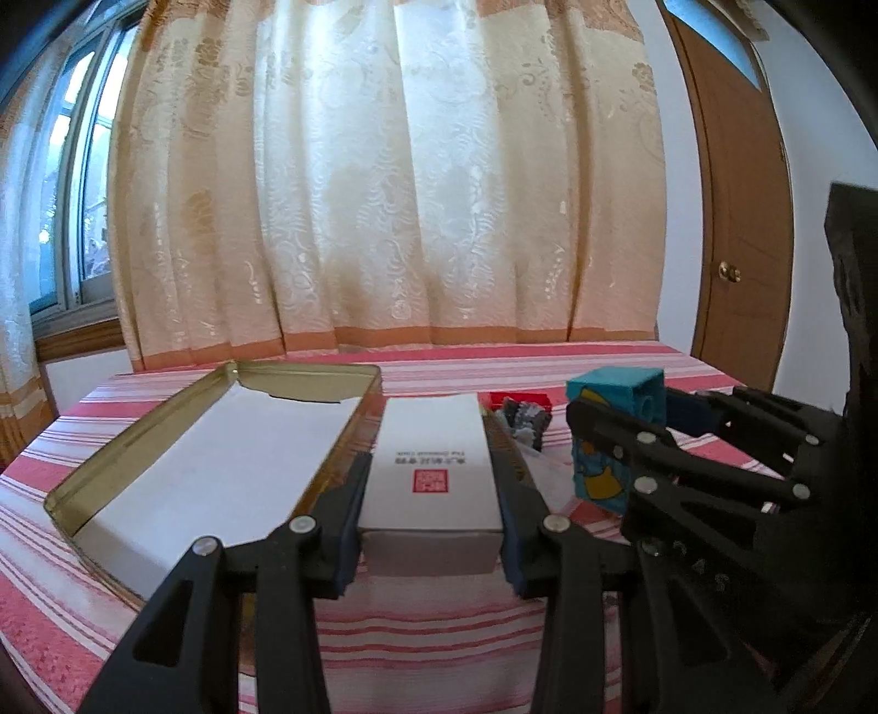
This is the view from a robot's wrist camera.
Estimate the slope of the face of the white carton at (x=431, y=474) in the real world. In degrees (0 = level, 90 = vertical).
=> 4 degrees.
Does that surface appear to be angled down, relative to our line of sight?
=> No.
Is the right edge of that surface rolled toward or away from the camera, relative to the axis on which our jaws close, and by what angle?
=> 1 degree toward.
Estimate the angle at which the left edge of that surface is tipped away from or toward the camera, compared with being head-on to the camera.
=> 1 degree away.
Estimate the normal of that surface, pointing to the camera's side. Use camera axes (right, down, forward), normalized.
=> x=0.00, y=-0.92, z=-0.39
